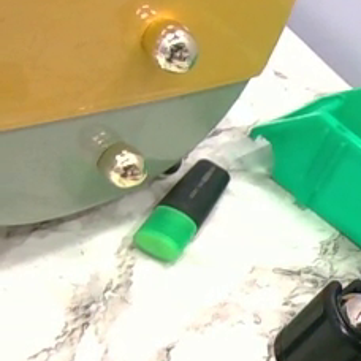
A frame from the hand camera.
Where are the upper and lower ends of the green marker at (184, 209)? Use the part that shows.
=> (218, 165) and (149, 254)
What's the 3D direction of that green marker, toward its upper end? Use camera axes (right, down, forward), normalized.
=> (0.38, -0.47, 0.80)
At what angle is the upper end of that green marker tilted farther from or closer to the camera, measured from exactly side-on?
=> Farther by 52 degrees.
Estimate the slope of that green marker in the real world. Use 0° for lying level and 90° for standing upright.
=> 2 degrees.
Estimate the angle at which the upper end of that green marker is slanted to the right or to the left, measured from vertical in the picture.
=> Right by 38 degrees.
